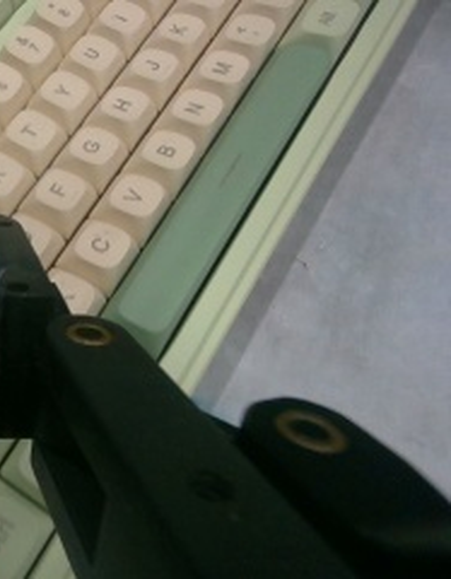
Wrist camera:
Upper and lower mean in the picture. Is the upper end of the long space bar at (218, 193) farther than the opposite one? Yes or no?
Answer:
Yes.
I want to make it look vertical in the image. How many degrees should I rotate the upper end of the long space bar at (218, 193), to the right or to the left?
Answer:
Turn it 32° to the left.
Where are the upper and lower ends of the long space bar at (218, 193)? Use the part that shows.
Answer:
(336, 6) and (127, 339)
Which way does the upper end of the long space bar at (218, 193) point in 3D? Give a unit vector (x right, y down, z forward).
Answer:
[0.39, -0.76, 0.51]
